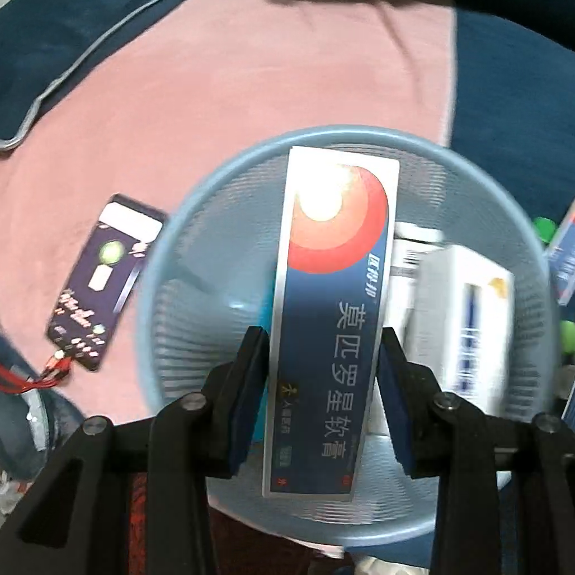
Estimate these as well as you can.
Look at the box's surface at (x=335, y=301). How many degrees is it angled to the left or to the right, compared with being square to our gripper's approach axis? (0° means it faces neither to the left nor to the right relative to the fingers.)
4 degrees right.
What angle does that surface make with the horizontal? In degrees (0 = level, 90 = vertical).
22 degrees.
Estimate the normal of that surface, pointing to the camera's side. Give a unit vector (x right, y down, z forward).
(-0.04, 0.09, -1.00)
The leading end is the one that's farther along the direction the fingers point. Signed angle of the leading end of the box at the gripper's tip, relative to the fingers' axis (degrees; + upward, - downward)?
74
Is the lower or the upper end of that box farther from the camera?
Lower.
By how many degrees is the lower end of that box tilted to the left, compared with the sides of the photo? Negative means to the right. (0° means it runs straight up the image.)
6
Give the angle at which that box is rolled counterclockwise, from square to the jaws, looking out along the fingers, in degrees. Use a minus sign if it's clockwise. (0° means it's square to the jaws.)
-6
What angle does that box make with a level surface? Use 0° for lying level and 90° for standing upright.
21 degrees.
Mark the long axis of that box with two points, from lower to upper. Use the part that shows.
(x=307, y=503) and (x=344, y=150)
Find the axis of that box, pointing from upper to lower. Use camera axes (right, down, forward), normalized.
(-0.10, 0.99, 0.10)
